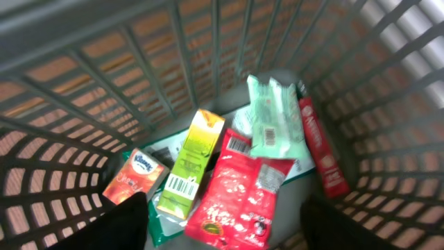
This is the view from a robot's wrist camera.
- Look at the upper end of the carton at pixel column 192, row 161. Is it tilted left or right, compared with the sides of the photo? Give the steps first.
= Ends: upper column 212, row 113; lower column 170, row 214
Result: Right
